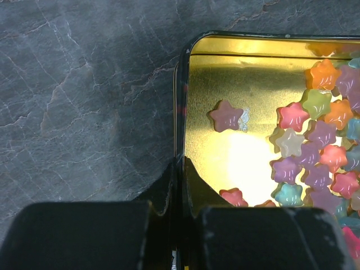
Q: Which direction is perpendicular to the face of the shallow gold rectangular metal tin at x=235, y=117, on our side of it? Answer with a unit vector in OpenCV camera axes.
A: (0.01, 0.08, -1.00)
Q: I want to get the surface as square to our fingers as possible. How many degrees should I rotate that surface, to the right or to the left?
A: Turn it 2 deg left
